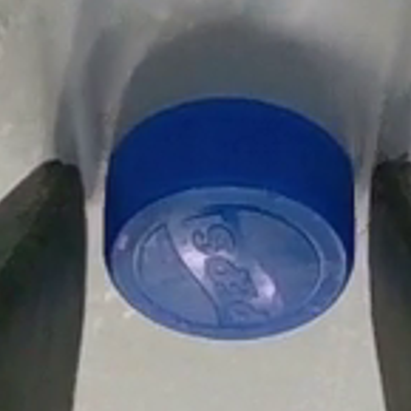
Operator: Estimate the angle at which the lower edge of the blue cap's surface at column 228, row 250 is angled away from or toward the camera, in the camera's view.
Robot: 47° away
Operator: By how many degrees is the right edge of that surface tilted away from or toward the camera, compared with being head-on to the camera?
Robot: 1° toward
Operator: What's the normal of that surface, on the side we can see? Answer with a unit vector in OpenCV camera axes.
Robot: [-0.03, 0.71, -0.70]
